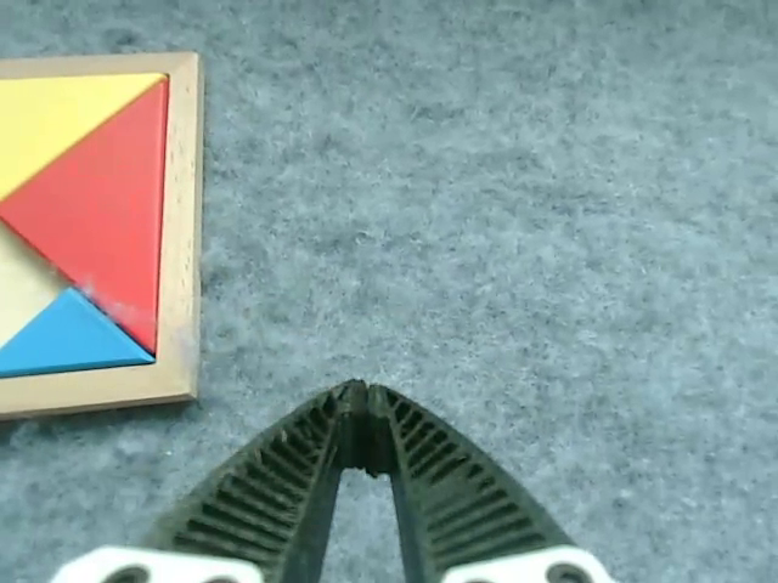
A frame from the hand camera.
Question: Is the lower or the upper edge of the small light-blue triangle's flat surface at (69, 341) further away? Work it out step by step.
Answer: Normal (right, down, forward): x=0.05, y=-0.37, z=-0.93
Result: Upper.

